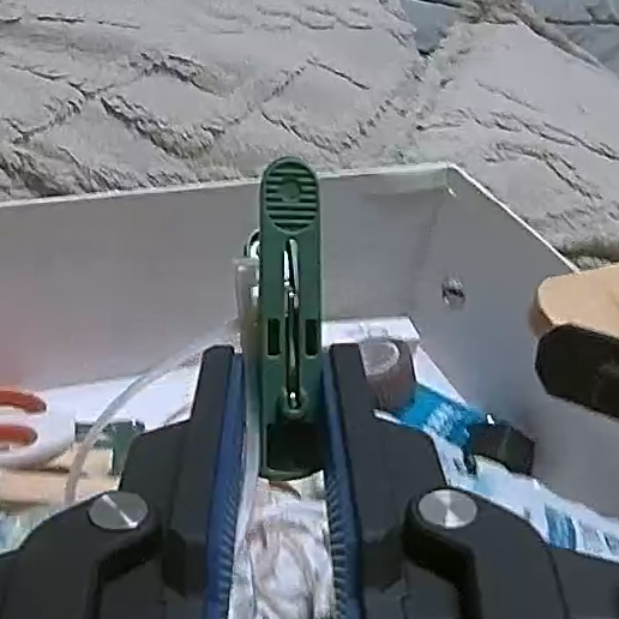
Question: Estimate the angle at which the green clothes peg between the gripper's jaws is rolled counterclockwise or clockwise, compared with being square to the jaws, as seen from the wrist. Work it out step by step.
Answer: Ends: upper (290, 158); lower (286, 480)
Axis, lower to upper (right, down, forward): [0.00, -0.98, 0.20]
Fingers: [-0.06, -0.43, 0.90]
Result: clockwise by 1 deg

